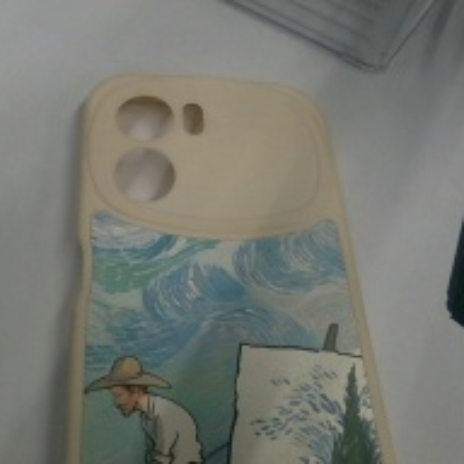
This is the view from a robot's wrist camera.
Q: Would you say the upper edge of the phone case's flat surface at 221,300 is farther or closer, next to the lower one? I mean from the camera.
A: Farther
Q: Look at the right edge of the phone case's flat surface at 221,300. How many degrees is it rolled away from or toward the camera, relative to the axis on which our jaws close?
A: 5° away from the camera
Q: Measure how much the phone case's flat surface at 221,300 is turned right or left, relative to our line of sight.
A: 13° right
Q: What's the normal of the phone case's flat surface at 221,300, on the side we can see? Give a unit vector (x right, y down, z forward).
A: x=0.23, y=-0.41, z=-0.89
